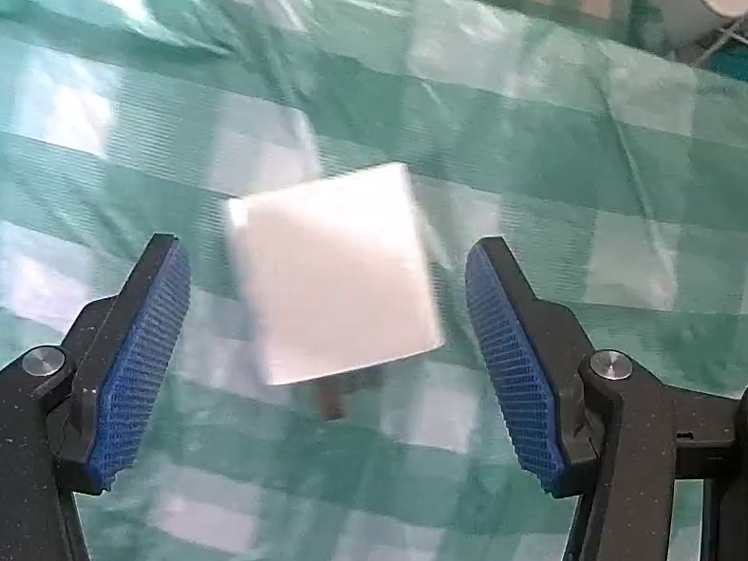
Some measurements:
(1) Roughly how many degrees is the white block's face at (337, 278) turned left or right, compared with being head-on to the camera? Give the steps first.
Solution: Normal (right, down, forward): [0.09, 0.14, -0.99]
Result: right by 2°
